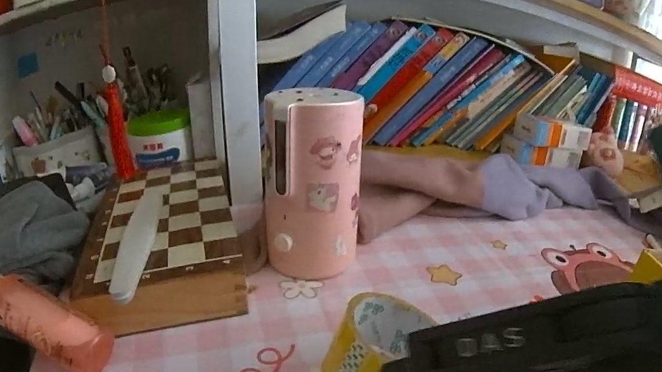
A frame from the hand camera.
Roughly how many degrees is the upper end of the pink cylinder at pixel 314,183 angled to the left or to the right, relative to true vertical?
left by 1 deg
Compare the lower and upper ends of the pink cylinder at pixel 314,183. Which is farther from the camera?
lower
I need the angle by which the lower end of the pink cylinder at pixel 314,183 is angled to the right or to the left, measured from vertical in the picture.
0 deg
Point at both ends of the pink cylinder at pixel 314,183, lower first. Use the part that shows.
314,278 and 315,88
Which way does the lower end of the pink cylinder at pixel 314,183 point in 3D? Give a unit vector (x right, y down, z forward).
(-0.03, 0.92, 0.38)
